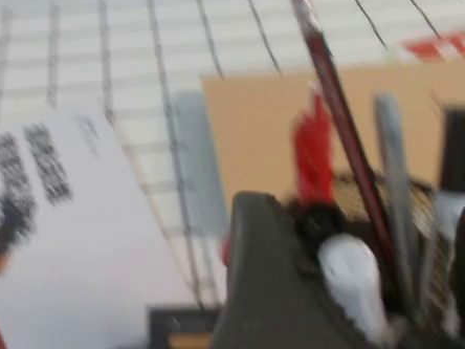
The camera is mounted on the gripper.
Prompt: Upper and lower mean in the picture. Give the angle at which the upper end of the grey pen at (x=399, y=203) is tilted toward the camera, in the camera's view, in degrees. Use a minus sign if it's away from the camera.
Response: 11

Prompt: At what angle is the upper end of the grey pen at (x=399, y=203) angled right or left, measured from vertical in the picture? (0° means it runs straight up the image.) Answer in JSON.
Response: {"direction": "left", "degrees": 7}

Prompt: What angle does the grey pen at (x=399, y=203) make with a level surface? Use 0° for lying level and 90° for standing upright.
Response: 49°

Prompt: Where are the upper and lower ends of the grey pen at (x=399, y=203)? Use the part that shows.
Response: (x=386, y=93) and (x=412, y=321)

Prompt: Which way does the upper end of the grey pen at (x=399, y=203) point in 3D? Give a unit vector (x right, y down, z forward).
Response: [-0.11, -0.99, -0.13]

